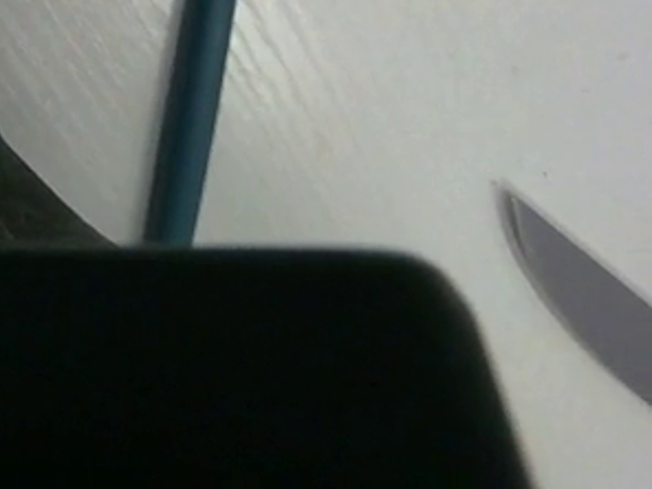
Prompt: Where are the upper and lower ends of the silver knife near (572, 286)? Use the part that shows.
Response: (505, 187) and (651, 401)

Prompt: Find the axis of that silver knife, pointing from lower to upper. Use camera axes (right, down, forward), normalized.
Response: [-0.42, -0.55, -0.73]

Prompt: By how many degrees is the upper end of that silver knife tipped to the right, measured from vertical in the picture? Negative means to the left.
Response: -34

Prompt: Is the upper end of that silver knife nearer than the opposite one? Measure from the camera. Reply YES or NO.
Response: YES

